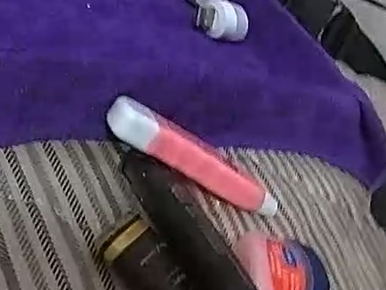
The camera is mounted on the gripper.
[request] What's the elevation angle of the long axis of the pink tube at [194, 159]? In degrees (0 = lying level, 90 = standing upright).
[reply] 13 deg
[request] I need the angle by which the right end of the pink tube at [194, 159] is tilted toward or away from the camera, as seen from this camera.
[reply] 39 deg away
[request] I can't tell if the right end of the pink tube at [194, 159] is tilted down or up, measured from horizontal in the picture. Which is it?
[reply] Down
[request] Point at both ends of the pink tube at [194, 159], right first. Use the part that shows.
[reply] [275, 214] and [109, 109]
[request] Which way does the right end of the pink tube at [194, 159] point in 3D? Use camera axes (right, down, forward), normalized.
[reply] [0.69, 0.40, 0.60]
